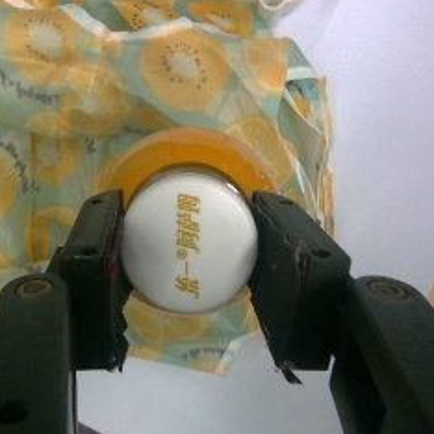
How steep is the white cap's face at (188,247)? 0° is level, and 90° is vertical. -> 4°.
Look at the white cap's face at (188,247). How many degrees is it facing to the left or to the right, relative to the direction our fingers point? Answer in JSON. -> {"direction": "left", "degrees": 6}
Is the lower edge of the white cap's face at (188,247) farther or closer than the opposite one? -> Farther.
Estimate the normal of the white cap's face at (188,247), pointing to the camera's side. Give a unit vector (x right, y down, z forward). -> x=0.05, y=0.16, z=-0.99
